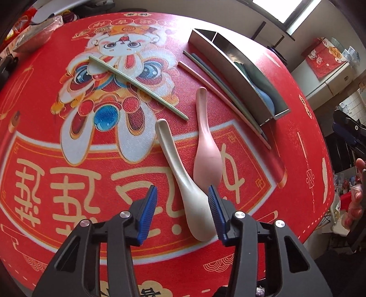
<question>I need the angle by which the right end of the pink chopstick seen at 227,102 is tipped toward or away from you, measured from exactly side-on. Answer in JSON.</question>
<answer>{"direction": "toward", "degrees": 3}</answer>
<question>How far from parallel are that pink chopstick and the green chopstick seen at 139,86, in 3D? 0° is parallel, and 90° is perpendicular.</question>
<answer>8°</answer>
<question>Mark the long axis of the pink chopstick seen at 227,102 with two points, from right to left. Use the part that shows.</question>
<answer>270,149 and 178,61</answer>
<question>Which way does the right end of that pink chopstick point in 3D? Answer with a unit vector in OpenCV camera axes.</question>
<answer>(0.71, 0.70, -0.05)</answer>
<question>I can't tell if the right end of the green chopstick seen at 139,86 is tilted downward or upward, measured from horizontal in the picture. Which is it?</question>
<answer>down</answer>
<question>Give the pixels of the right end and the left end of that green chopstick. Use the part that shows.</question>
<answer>188,120 and 89,56</answer>
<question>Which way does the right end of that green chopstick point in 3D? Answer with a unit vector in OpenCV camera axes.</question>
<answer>(0.80, 0.61, 0.00)</answer>
